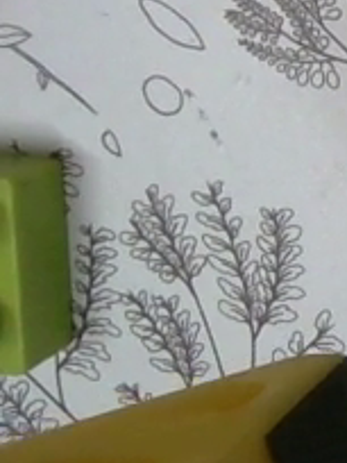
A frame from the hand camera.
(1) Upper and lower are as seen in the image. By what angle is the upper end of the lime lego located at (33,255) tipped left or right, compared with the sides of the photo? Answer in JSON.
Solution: {"direction": "left", "degrees": 4}
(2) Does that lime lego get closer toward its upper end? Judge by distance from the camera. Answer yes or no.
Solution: Yes
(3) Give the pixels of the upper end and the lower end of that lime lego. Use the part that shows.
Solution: (26,144) and (40,370)
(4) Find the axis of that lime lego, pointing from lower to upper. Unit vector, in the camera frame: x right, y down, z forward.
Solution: x=-0.08, y=-0.94, z=-0.33
